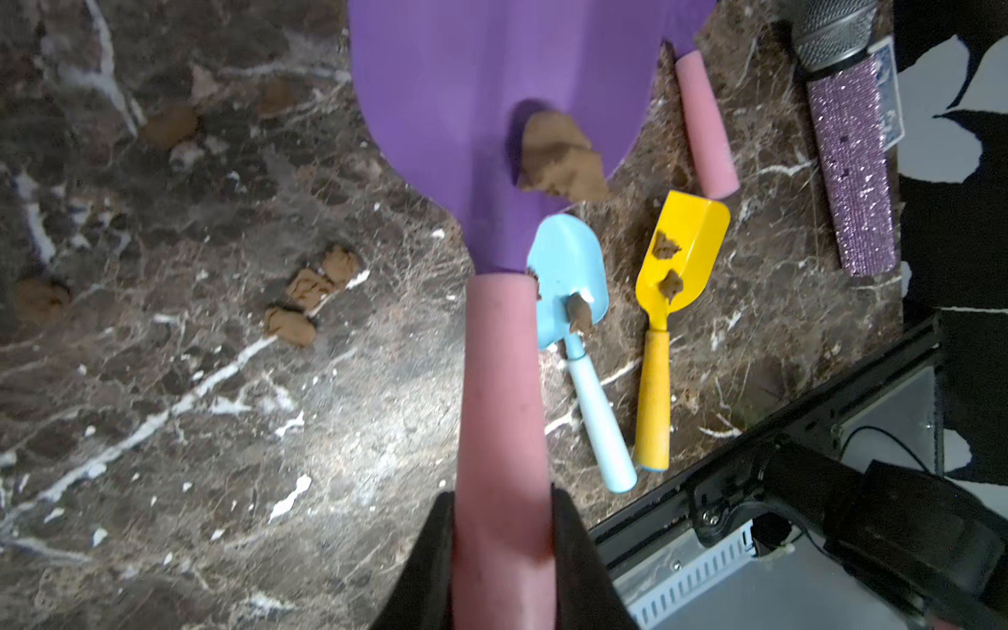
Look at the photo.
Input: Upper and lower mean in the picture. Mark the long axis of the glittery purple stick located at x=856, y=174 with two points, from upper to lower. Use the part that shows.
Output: x=840, y=69 and x=871, y=275
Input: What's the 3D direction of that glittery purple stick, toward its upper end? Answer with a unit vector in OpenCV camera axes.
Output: x=-0.46, y=-0.82, z=-0.33
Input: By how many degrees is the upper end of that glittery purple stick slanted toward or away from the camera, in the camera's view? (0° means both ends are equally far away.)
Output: Toward by 20°
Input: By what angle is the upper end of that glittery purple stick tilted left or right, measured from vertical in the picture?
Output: Left by 9°
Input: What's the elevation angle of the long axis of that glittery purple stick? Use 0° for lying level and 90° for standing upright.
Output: 2°
